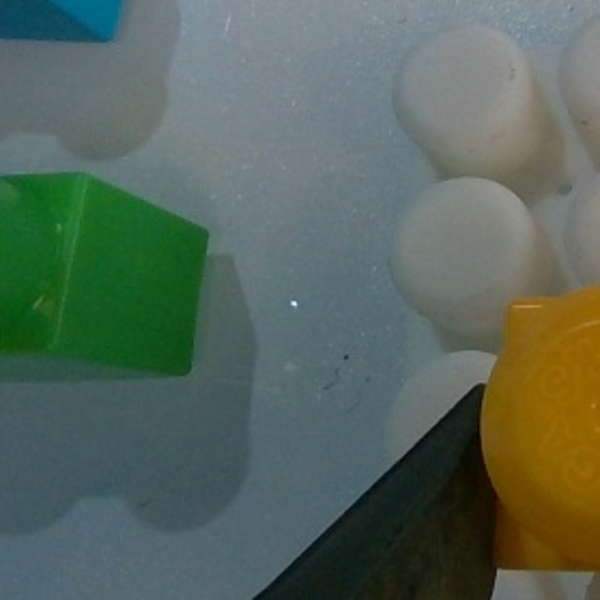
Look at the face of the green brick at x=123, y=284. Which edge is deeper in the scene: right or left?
right
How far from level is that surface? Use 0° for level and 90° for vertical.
88°
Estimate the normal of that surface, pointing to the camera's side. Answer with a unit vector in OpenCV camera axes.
[0.91, 0.01, -0.41]
